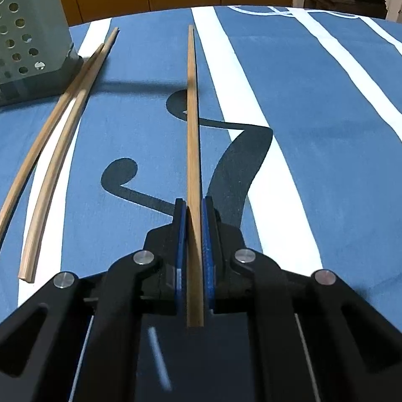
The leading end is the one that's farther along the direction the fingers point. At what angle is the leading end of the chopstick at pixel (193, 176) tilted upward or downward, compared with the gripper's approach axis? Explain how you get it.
Ends: upper (190, 24); lower (197, 326)
Axis, lower to upper (right, down, forward): [-0.03, -0.87, 0.49]
Fingers: [-0.03, -0.47, 0.88]
Result: up by 32°
